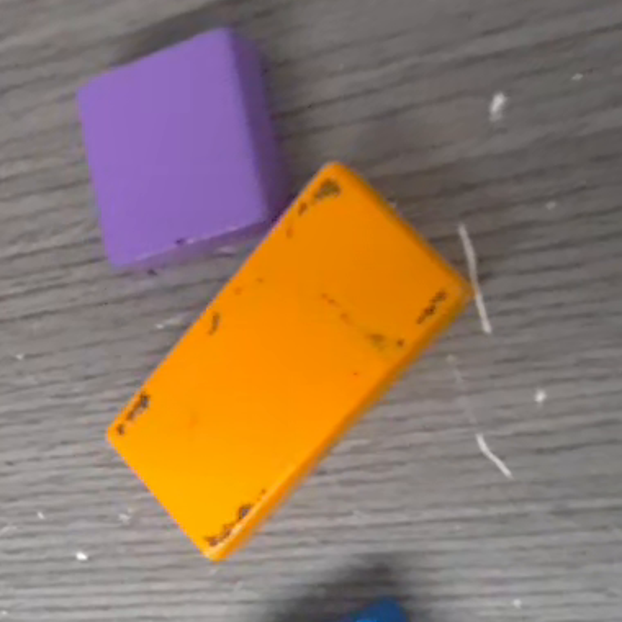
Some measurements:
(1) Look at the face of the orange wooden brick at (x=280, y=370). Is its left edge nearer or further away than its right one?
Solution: further away
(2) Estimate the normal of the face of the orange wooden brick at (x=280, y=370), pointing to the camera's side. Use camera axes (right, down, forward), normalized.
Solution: (-0.27, -0.01, -0.96)
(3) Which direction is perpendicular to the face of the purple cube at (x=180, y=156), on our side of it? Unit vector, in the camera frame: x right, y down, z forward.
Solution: (-0.28, -0.01, -0.96)
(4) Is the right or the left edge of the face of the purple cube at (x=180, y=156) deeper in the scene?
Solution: left
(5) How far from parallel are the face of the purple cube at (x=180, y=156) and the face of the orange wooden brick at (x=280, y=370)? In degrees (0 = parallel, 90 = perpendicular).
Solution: 0°
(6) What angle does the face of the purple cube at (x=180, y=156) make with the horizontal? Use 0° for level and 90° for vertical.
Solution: 1°
